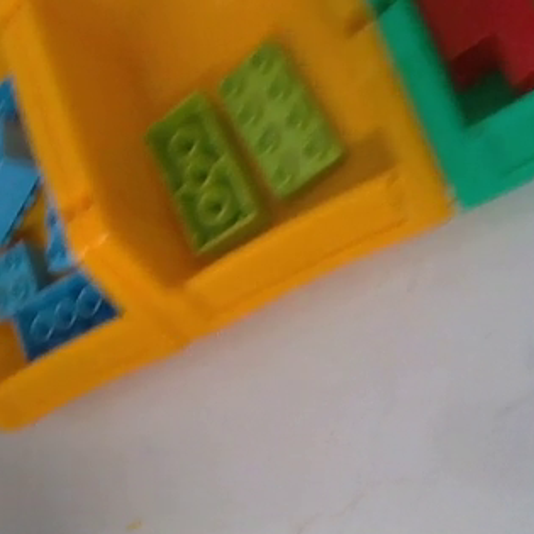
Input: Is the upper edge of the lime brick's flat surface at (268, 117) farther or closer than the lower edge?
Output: Farther.
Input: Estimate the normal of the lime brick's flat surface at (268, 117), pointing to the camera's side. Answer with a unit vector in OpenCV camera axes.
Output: x=-0.31, y=-0.18, z=-0.93
